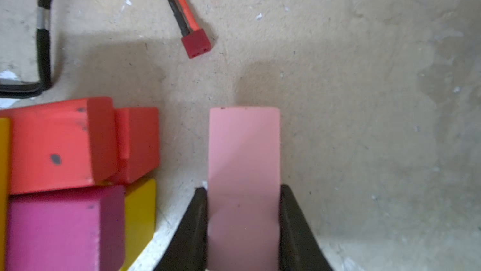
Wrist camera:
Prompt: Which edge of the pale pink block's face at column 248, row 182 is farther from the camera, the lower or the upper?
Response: lower

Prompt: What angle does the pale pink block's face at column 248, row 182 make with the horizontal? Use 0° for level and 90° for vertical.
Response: 5°

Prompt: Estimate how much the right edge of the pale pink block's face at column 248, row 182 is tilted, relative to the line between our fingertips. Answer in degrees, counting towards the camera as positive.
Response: 2

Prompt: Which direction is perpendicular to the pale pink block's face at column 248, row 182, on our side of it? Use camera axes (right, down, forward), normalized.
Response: [-0.01, 0.08, -1.00]

